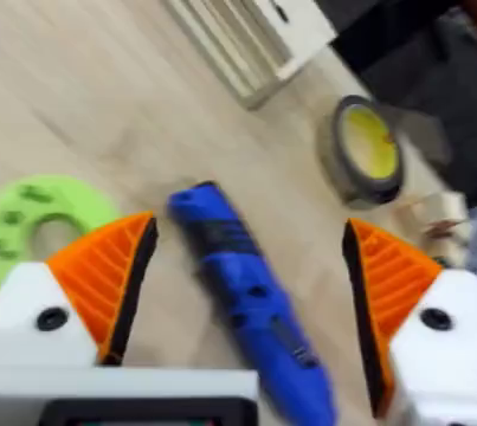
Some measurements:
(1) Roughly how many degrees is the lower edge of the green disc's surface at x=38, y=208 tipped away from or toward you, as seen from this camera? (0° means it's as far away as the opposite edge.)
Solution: toward by 14°
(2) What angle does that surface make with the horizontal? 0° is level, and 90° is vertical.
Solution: 2°
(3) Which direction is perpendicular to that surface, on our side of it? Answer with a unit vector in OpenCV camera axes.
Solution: [0.53, -0.23, -0.82]
